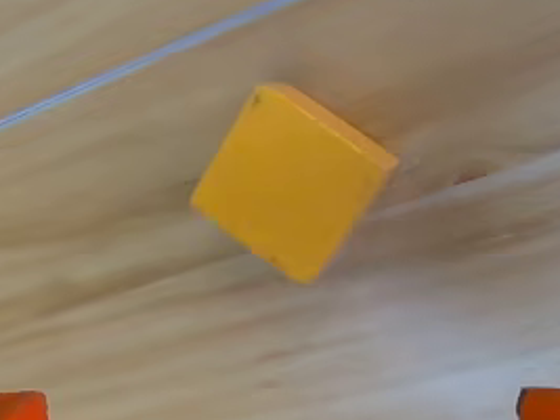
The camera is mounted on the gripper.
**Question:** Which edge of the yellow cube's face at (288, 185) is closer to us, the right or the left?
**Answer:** The right edge.

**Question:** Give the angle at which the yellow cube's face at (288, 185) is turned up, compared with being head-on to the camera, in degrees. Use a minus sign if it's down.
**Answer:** -5

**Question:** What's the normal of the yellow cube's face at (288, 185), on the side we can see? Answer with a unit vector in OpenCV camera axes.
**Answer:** [-0.23, 0.11, -0.97]

